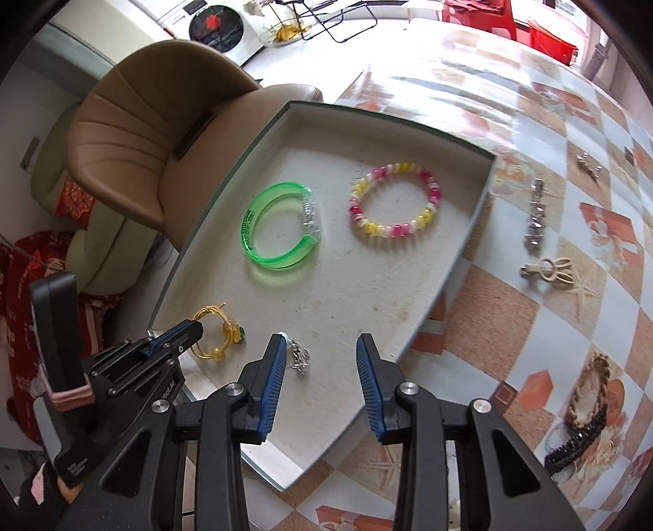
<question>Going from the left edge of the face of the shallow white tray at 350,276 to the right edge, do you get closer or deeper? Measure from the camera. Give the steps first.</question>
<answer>Normal (right, down, forward): [-0.33, -0.25, -0.91]
Result: Closer.</answer>
